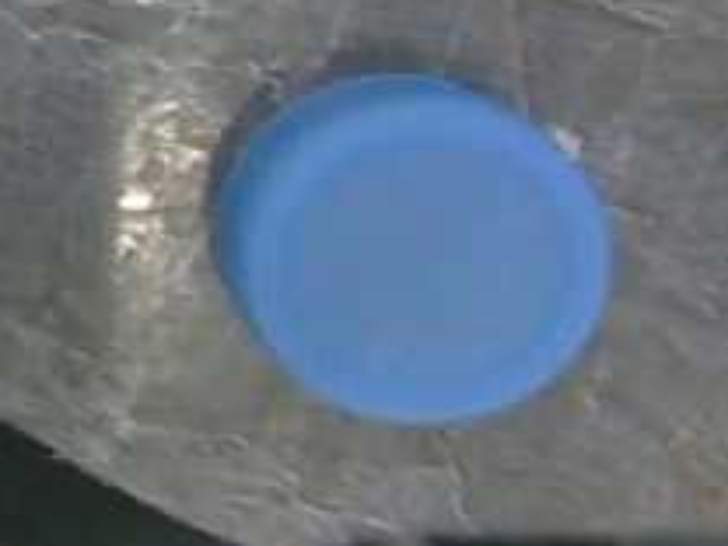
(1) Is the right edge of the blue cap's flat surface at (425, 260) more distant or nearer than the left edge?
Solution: more distant
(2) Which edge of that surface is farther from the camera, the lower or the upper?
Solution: lower
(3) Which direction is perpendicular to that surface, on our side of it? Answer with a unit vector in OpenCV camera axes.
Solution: x=0.20, y=0.20, z=-0.96
